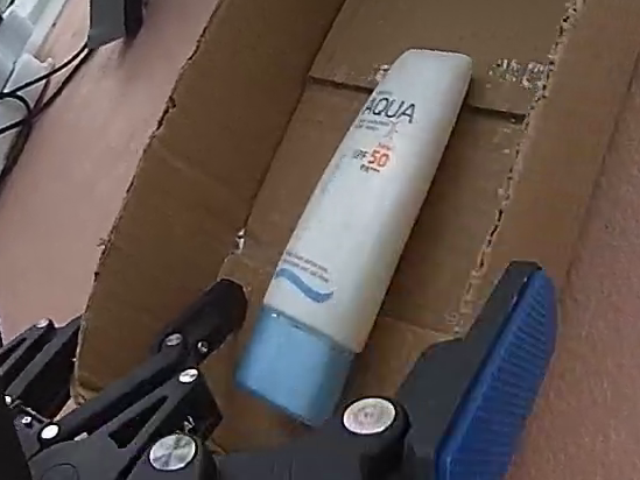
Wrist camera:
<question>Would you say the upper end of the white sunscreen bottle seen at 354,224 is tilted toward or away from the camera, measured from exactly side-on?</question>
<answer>Away from the camera.</answer>
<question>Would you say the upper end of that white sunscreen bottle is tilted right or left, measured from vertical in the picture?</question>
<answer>Right.</answer>
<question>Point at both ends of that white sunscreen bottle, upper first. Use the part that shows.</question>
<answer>444,42 and 280,410</answer>
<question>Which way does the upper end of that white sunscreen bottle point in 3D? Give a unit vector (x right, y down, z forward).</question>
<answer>[0.44, -0.89, 0.15]</answer>
